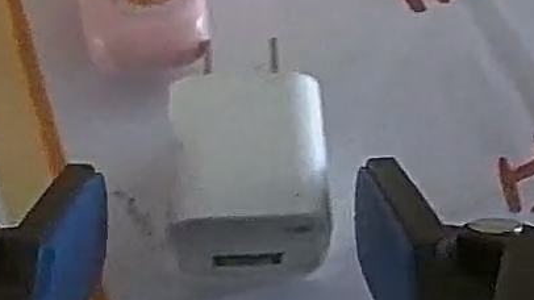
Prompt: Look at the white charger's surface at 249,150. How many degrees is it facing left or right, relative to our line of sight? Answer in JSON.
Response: {"direction": "left", "degrees": 3}

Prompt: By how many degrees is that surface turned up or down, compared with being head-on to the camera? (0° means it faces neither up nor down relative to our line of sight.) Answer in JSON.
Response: {"direction": "up", "degrees": 30}

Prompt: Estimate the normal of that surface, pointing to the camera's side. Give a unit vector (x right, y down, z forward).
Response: (-0.04, -0.50, -0.86)

